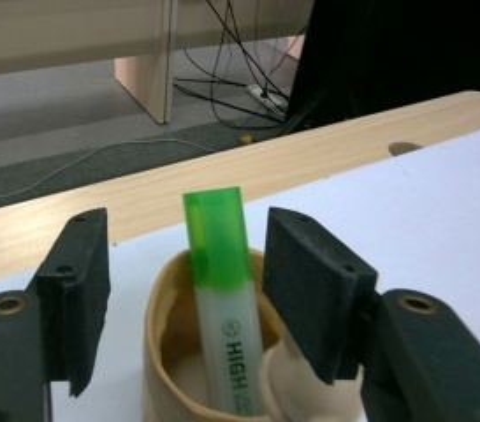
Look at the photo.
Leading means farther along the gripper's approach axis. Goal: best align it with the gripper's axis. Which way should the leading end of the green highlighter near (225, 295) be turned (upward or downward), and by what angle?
Turn it down by 66 degrees
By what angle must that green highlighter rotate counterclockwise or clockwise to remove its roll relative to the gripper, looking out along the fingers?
Turn it CW by 6 degrees
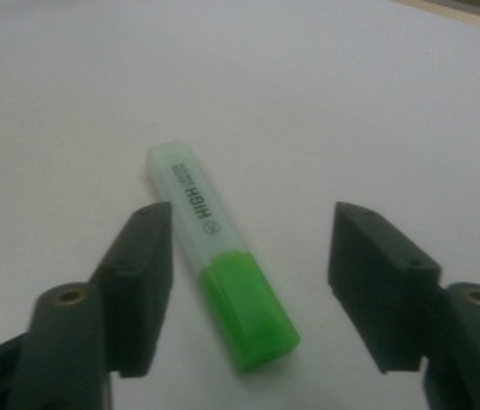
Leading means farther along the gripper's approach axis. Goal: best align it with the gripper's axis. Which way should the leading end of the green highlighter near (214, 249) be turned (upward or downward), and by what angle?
Turn it down by 29 degrees
